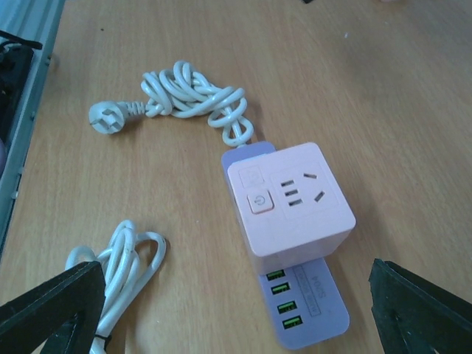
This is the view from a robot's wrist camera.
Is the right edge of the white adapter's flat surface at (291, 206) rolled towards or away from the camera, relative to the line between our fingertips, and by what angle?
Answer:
4° towards
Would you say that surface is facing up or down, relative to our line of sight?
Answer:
up
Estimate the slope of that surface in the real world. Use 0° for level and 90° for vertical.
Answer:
2°
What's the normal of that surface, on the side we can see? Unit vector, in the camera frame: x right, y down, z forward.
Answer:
(-0.07, -0.47, -0.88)
